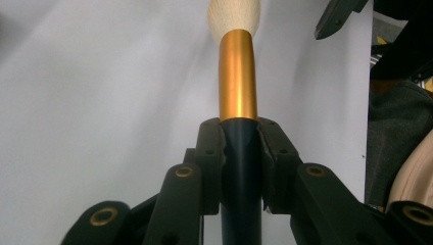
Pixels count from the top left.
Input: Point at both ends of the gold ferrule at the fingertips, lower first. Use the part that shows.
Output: (238, 120) and (235, 30)
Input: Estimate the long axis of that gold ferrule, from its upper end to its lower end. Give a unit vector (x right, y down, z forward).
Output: [0.01, 0.97, -0.26]
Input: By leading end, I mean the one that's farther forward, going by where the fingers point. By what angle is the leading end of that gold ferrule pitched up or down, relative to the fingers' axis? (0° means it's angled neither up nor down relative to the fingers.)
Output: 57 degrees up
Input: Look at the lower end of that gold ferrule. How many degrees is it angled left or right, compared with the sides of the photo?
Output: 2 degrees right
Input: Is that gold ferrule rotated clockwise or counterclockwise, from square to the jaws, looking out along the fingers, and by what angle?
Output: 1 degree counterclockwise
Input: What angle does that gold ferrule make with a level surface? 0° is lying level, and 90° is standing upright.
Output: 8 degrees
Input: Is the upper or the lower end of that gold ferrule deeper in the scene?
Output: upper
